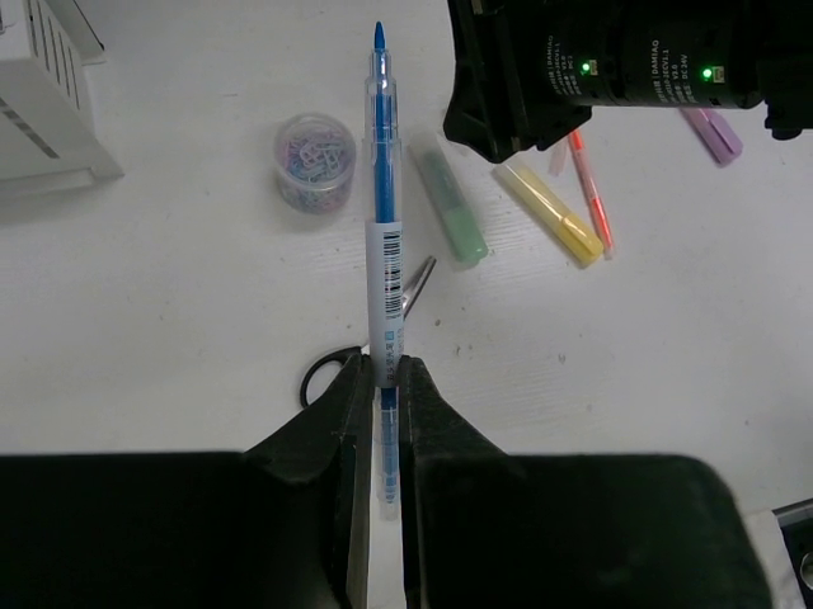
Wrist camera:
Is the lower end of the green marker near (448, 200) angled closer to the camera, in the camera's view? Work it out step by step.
Ends: lower (477, 263); upper (418, 134)
Axis, upper to lower (right, down, forward): (0.38, 0.90, -0.20)
Result: yes
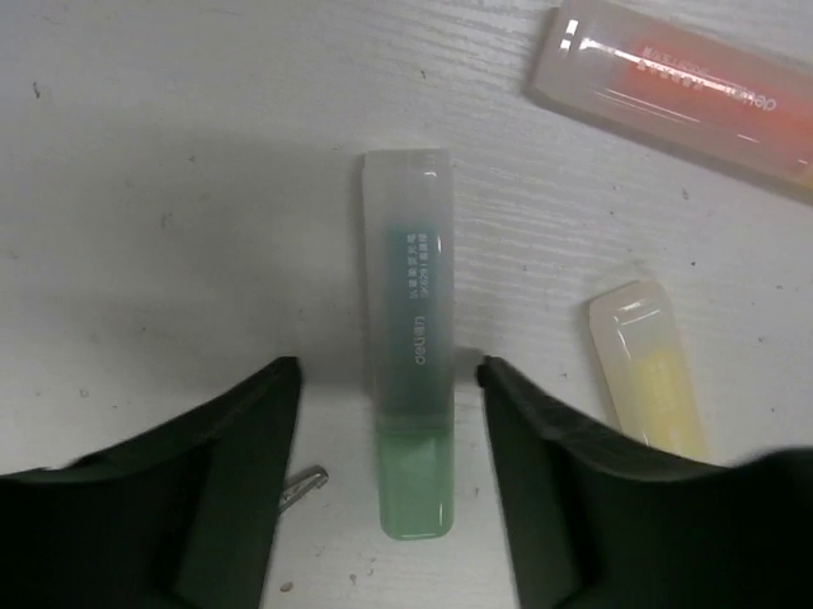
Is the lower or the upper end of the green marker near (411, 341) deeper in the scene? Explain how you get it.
Ends: upper (403, 151); lower (419, 538)
Axis, lower to upper (right, down, forward): (-0.04, -0.98, -0.20)
Result: lower
